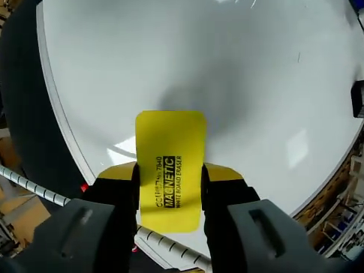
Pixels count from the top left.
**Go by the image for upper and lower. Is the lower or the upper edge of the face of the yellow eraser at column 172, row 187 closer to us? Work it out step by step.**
Normal (right, down, forward): x=0.15, y=0.18, z=-0.97
Result: The upper edge

